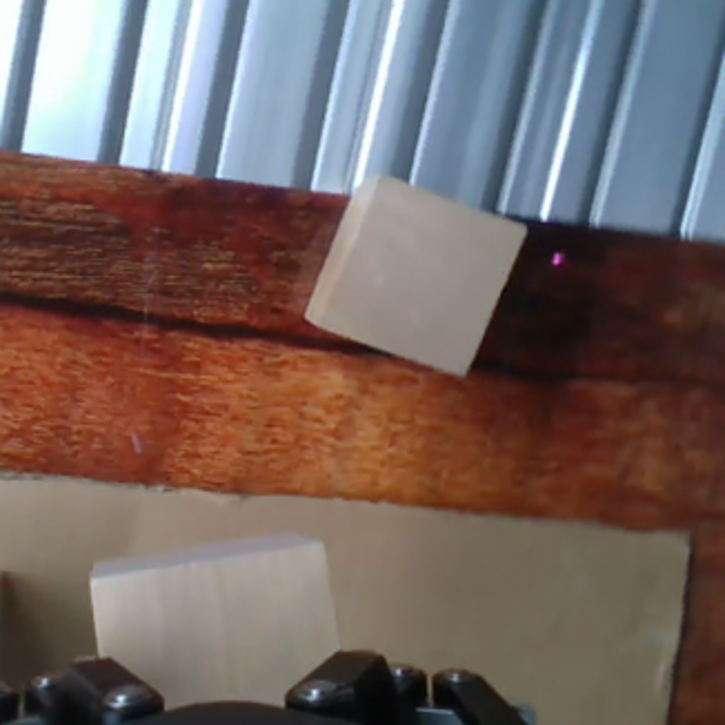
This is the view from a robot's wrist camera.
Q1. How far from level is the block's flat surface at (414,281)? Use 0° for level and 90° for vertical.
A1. 2 degrees

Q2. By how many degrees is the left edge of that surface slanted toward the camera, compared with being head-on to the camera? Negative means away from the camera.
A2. 11

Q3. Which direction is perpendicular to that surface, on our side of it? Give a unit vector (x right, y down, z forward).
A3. [0.14, 0.11, -0.98]

